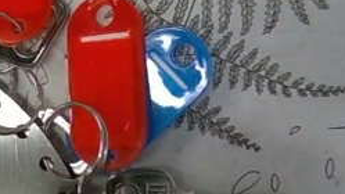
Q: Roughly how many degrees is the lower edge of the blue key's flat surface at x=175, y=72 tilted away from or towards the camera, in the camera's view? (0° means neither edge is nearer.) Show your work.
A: Normal (right, down, forward): [-0.10, -0.02, -1.00]
Result: towards by 4 degrees
